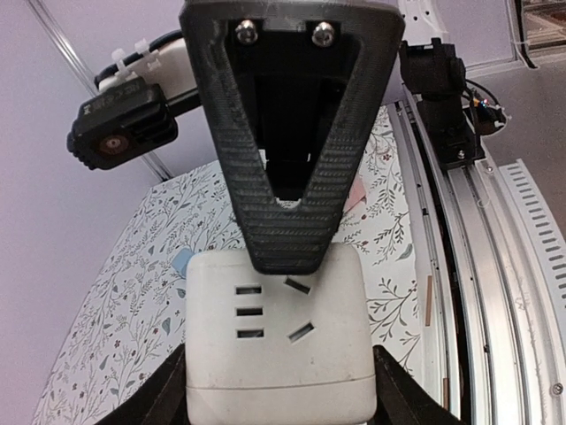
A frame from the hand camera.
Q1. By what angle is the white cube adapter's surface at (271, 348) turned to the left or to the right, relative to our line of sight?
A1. 3 deg to the left

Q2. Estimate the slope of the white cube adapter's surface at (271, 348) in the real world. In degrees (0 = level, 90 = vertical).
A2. 35 deg

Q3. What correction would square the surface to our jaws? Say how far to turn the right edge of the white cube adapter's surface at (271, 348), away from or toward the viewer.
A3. Turn it 2 deg away from the viewer

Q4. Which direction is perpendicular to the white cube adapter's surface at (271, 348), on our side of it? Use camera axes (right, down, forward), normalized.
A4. (-0.02, -0.40, -0.92)

